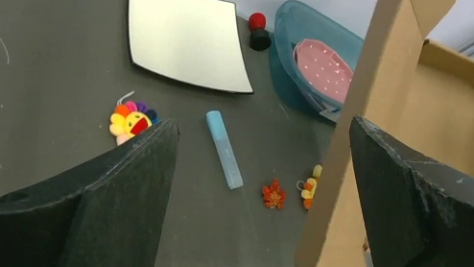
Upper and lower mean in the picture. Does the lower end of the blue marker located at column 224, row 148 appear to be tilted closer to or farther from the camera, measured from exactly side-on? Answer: closer
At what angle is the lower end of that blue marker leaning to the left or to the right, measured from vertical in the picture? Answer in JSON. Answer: {"direction": "right", "degrees": 17}
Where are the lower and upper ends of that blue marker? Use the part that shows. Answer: column 236, row 188 and column 212, row 110
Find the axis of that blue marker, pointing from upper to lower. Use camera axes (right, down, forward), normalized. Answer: (0.31, 0.92, -0.24)
